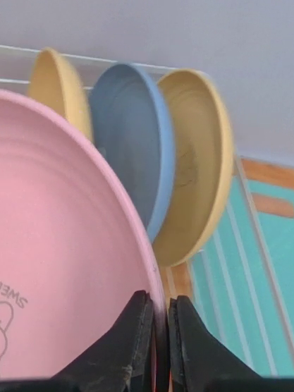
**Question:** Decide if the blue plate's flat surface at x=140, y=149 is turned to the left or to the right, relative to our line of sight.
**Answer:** To the left

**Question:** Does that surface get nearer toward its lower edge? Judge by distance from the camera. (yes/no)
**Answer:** Yes

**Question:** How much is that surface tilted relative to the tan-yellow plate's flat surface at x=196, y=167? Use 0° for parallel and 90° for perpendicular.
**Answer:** 6 degrees

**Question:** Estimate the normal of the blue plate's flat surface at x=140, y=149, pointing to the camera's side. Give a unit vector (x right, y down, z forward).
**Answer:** (-0.84, -0.08, -0.54)

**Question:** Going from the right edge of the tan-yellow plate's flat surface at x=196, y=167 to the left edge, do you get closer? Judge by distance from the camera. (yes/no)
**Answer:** No

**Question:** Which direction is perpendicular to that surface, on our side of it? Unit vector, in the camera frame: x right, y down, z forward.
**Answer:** (-0.89, -0.03, -0.46)

